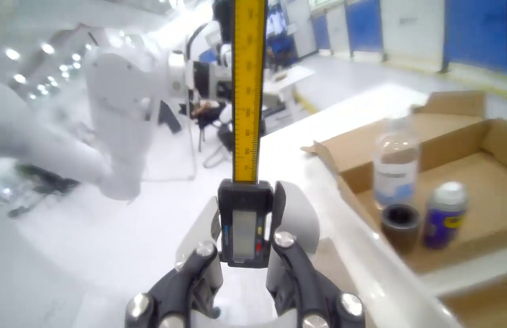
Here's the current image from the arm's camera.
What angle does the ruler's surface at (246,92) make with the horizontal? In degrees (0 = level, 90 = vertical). 78 degrees.
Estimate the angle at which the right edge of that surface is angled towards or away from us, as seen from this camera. 4 degrees towards us.
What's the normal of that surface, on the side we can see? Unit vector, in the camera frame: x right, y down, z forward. x=-0.04, y=0.29, z=-0.96
